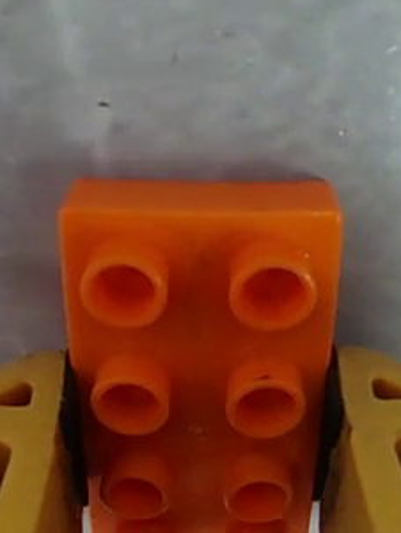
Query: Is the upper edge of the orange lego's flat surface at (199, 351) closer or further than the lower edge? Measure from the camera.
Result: closer
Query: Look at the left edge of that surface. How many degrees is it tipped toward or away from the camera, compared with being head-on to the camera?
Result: away by 1°
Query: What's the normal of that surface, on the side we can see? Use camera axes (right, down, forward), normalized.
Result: [-0.02, 0.38, -0.93]
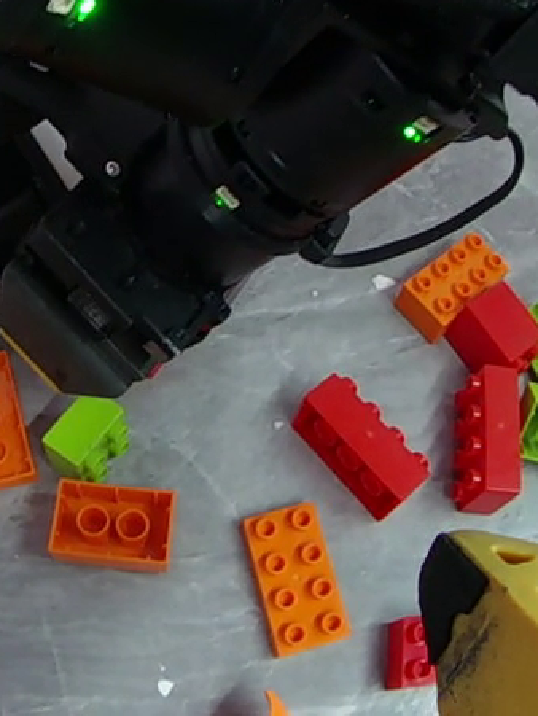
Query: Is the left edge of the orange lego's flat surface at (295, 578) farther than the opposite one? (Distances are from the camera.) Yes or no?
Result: no
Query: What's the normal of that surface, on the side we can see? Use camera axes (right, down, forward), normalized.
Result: [0.11, -0.48, -0.87]
